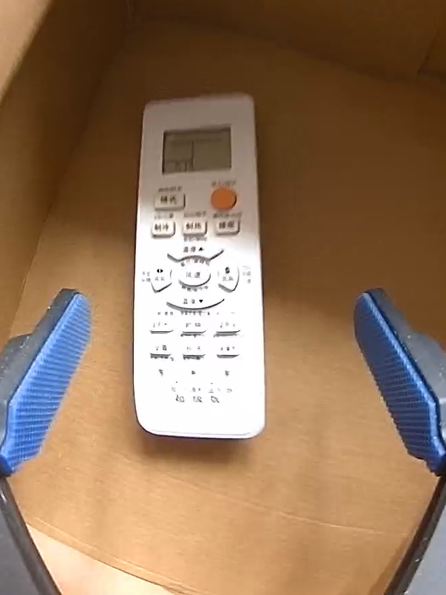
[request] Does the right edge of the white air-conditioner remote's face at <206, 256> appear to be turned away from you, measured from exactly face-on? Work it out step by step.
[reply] Normal (right, down, forward): x=-0.12, y=-0.04, z=-0.99
Result: No.
